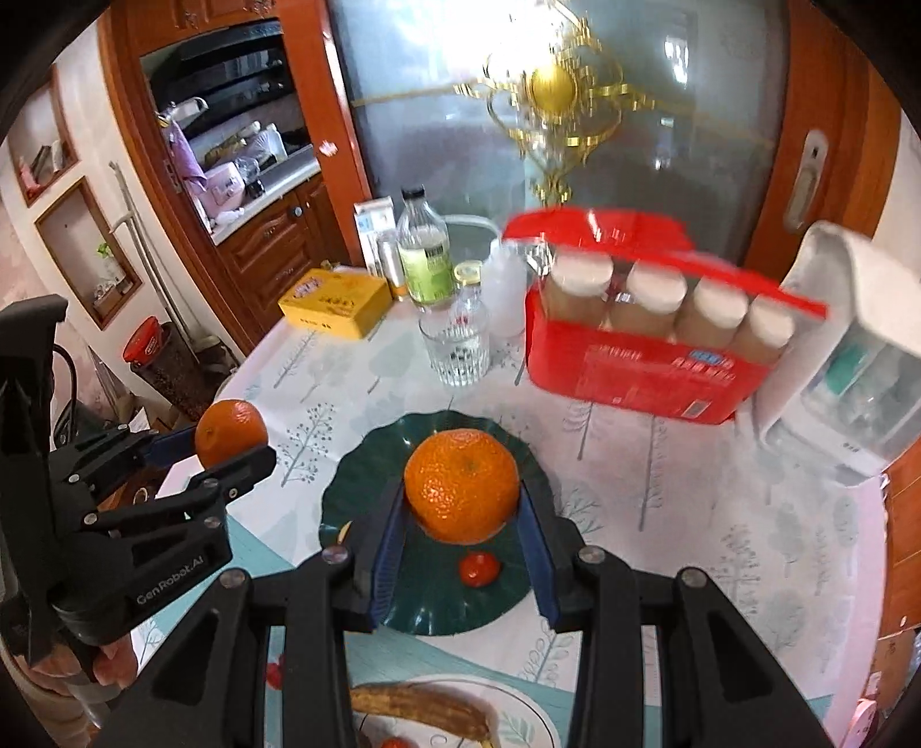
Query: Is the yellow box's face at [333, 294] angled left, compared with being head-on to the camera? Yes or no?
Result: Yes.
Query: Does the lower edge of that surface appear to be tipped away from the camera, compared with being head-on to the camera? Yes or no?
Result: No.
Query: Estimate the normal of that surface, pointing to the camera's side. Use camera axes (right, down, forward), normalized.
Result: (-0.10, -0.62, -0.78)
